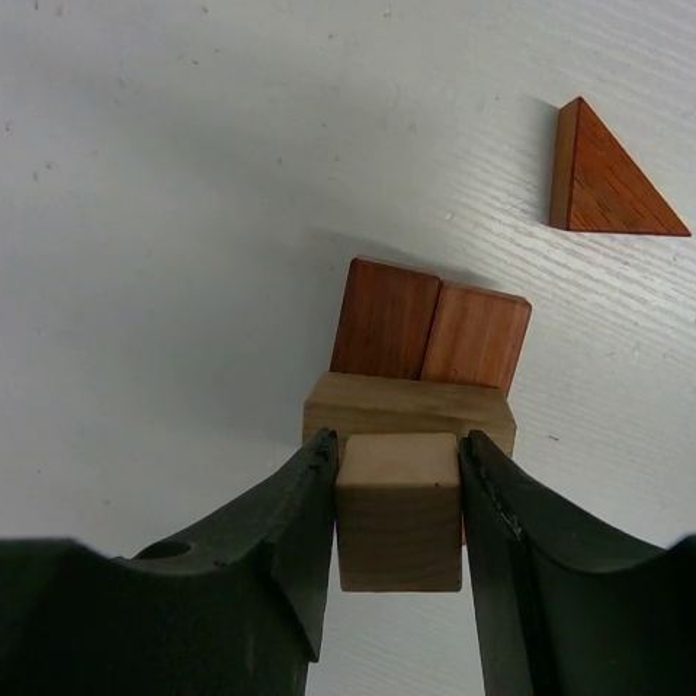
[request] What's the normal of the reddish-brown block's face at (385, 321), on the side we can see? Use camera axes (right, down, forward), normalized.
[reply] x=-0.14, y=0.21, z=-0.97
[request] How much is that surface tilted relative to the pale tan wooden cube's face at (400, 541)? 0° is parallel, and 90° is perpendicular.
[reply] 4°
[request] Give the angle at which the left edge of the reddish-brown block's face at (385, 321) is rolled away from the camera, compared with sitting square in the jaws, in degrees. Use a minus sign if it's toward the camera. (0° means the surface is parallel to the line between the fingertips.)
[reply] 3
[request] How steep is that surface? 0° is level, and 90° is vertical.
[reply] 3°
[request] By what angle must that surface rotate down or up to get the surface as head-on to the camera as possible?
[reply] turn it 10° up
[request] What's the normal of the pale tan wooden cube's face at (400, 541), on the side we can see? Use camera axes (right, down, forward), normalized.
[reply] x=-0.17, y=0.28, z=-0.95
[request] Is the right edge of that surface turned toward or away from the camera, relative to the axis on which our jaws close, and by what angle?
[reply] 4° toward
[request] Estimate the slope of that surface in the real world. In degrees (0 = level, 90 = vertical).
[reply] 3°
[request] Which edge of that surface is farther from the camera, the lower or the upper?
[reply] lower
